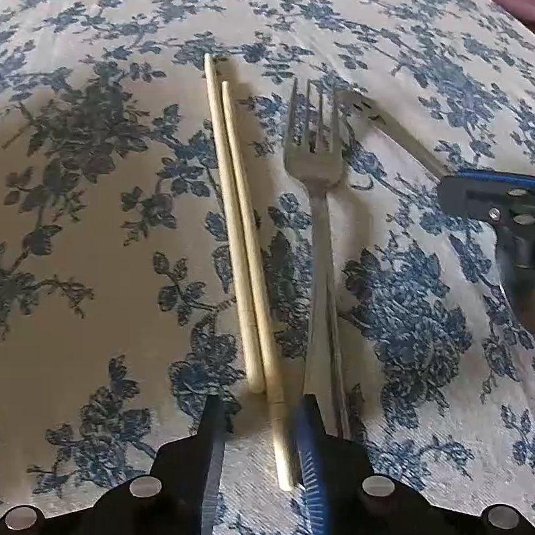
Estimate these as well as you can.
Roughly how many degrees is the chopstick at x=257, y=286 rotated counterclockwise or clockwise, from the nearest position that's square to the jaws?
CCW by 11°.
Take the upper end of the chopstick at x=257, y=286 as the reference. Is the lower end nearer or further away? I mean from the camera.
Nearer.
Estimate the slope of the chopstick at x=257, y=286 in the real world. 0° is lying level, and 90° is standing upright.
1°.
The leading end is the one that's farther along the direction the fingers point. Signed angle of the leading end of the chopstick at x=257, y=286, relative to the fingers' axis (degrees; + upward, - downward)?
51
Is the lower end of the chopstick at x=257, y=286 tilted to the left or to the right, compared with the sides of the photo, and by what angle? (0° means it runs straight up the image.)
Right by 9°.
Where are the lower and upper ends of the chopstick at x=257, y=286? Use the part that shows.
x=290, y=491 and x=224, y=81
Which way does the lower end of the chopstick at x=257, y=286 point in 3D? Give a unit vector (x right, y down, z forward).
[0.15, 0.87, -0.47]
